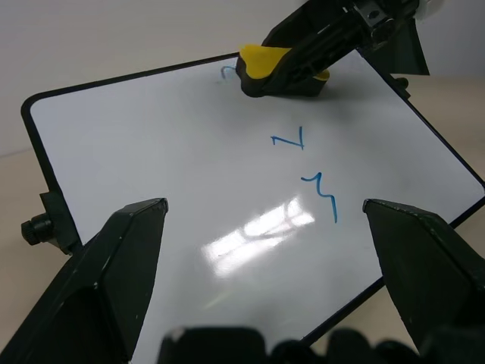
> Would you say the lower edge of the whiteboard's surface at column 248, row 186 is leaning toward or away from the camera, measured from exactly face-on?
Toward the camera
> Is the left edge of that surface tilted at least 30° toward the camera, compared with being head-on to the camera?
No
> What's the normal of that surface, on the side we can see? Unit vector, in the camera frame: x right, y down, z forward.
[0.21, -0.50, -0.84]
